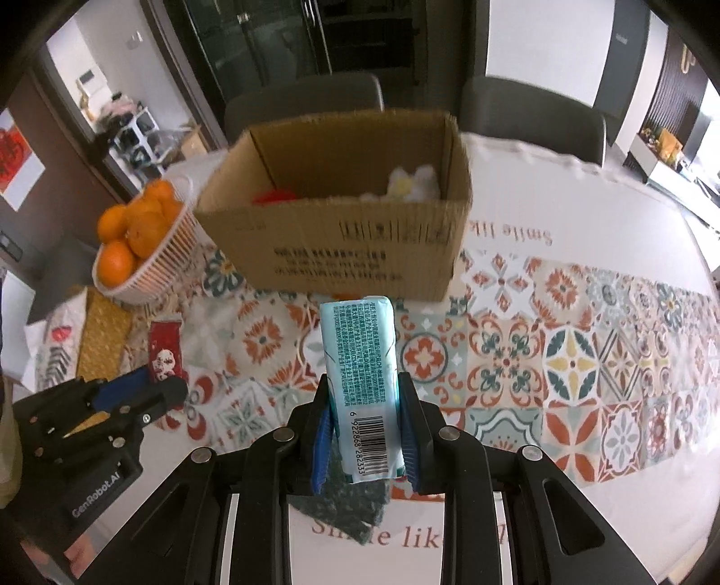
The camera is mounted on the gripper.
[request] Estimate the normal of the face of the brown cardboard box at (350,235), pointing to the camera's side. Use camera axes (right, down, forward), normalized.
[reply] x=-0.14, y=0.89, z=-0.44
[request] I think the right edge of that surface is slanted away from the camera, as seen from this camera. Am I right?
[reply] Nope
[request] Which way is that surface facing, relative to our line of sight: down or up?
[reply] Down
